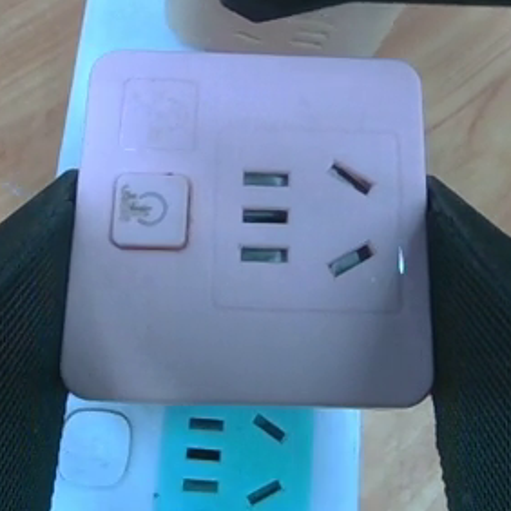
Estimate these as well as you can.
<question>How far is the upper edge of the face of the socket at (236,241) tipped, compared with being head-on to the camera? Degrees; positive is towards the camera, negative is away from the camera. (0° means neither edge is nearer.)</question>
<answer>-6</answer>
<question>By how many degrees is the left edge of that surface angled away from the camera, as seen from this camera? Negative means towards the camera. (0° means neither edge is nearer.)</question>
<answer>0</answer>
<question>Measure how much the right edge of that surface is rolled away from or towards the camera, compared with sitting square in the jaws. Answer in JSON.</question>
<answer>{"direction": "away", "degrees": 2}</answer>
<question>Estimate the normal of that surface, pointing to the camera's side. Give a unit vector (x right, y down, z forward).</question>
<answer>(0.03, -0.09, -1.00)</answer>
